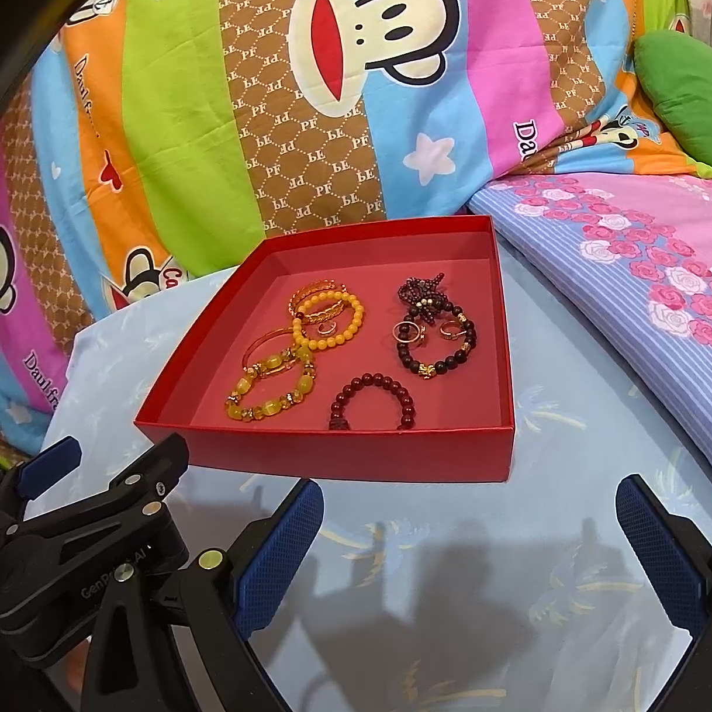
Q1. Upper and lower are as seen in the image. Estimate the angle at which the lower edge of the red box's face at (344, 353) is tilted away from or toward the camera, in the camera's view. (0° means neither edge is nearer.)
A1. toward by 48 degrees

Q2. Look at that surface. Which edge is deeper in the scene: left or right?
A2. left

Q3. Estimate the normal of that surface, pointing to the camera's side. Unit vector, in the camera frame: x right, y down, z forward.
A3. [-0.25, -0.71, -0.65]

